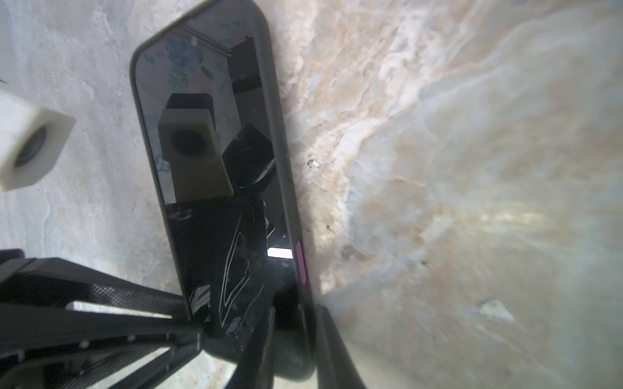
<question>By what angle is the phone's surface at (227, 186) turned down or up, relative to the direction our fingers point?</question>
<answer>14 deg up</answer>
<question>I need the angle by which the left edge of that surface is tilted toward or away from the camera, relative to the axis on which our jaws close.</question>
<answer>22 deg away</answer>
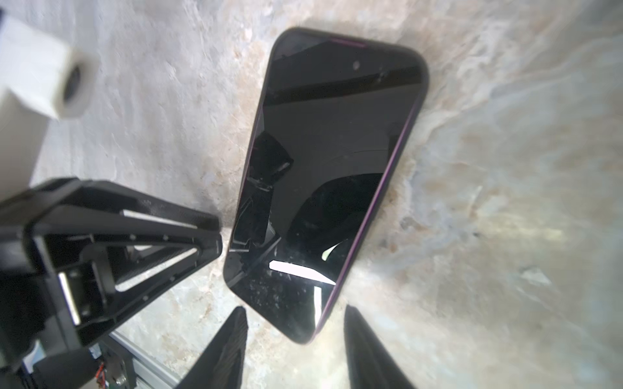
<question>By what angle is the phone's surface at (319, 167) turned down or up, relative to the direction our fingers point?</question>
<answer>17 deg up</answer>
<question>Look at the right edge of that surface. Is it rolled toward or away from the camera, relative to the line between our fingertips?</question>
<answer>toward</answer>
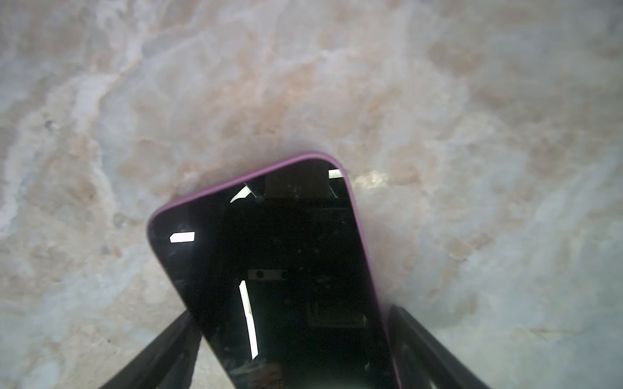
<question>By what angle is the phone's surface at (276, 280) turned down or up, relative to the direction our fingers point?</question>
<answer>12 deg up</answer>
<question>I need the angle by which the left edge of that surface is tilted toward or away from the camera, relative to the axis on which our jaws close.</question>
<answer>1 deg away</answer>
